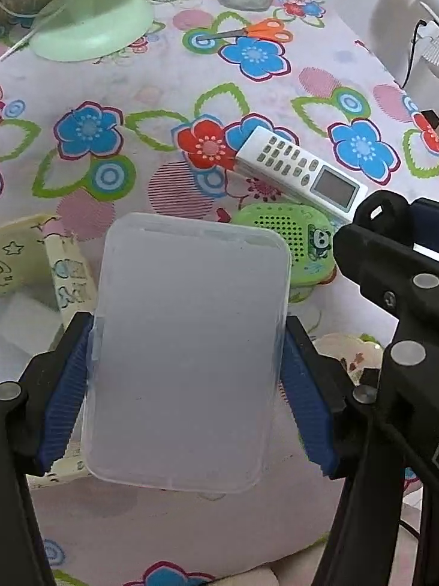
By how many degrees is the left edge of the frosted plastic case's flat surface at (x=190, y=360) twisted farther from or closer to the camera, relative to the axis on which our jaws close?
0°
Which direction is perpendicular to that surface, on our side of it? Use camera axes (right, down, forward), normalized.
x=0.12, y=-0.04, z=-0.99
